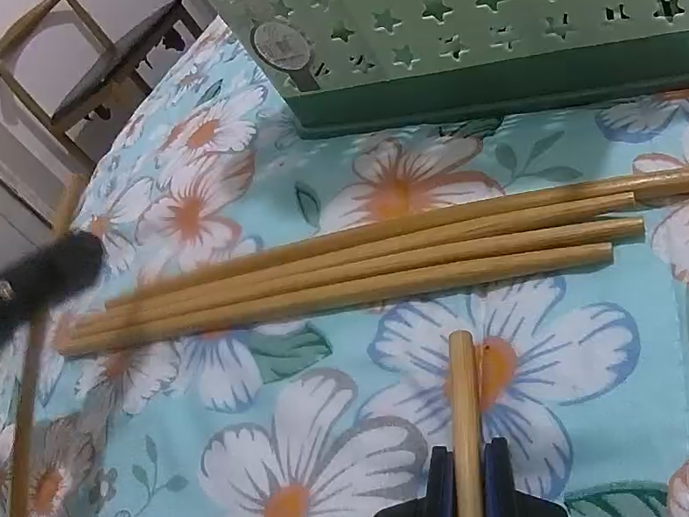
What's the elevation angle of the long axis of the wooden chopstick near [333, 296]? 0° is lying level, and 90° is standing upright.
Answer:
1°.
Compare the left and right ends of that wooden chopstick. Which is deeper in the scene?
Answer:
The left end.
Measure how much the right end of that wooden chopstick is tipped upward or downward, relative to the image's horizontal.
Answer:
Upward by 10°.
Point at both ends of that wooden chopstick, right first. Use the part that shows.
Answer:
[612, 251] and [60, 352]
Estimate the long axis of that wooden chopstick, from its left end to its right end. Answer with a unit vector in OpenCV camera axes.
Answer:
[0.86, -0.18, -0.48]
